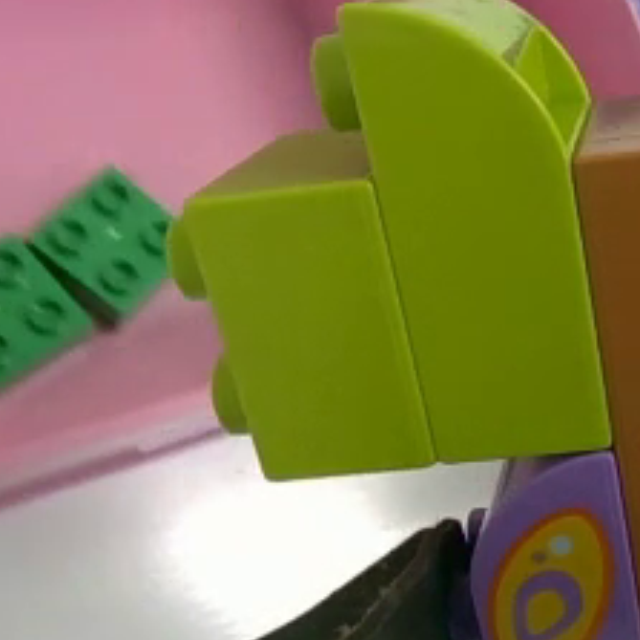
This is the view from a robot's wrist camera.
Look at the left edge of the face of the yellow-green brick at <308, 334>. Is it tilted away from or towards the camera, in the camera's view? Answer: Away.
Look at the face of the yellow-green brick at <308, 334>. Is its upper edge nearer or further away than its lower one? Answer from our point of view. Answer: Nearer.
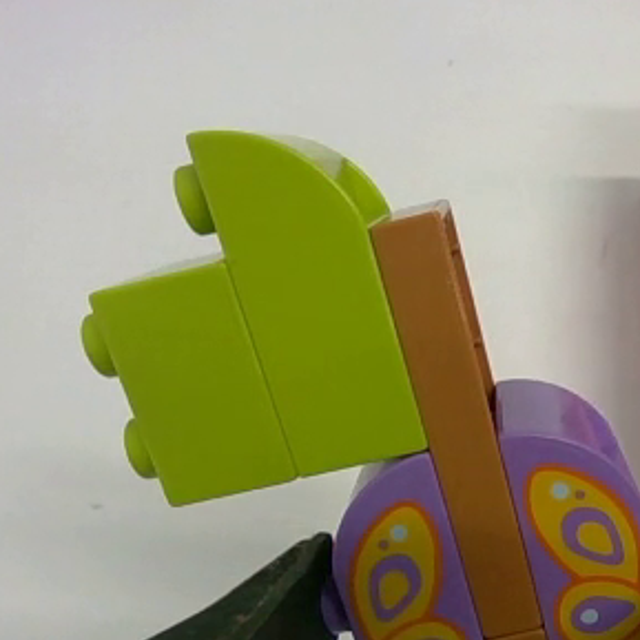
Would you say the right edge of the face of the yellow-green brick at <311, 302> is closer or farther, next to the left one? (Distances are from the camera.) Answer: Closer.
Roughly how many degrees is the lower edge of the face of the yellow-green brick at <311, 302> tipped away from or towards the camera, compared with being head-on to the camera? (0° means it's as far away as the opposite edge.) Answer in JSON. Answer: {"direction": "away", "degrees": 9}
